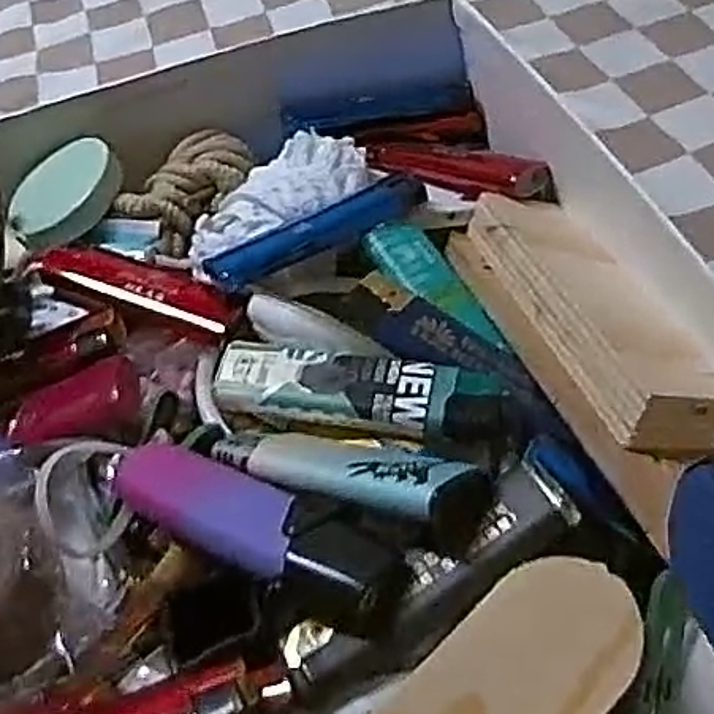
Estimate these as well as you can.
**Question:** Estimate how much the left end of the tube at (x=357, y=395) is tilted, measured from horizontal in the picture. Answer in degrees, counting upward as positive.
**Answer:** 7

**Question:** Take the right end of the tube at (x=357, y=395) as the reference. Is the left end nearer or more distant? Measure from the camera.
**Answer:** More distant

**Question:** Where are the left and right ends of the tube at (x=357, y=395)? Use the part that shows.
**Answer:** (x=199, y=375) and (x=514, y=412)

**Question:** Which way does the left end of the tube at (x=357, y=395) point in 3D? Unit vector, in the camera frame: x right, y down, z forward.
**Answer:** [-0.98, -0.11, 0.16]

